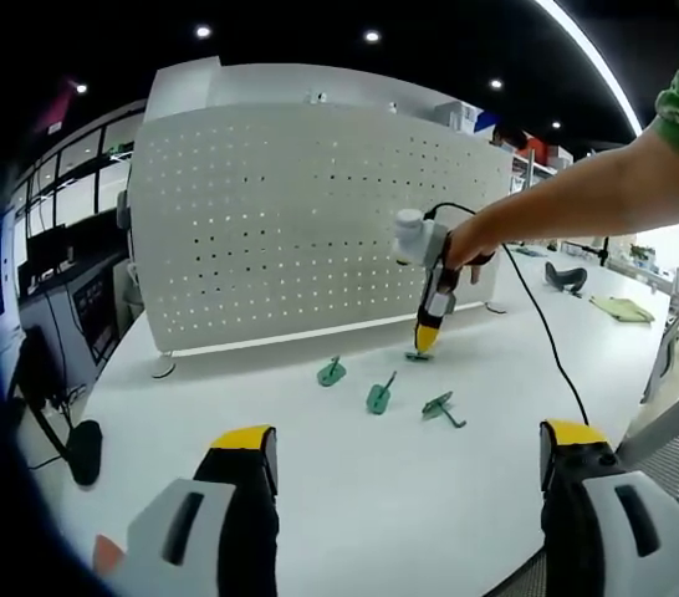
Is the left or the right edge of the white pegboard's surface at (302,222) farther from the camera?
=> right
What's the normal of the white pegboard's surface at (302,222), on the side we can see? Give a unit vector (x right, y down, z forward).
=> (0.29, 0.36, -0.89)
